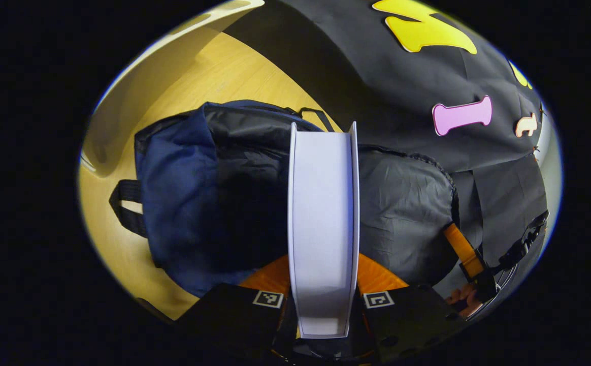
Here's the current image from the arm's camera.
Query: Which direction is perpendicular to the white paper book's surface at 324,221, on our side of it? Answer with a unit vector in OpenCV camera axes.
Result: (-0.14, -0.16, -0.98)
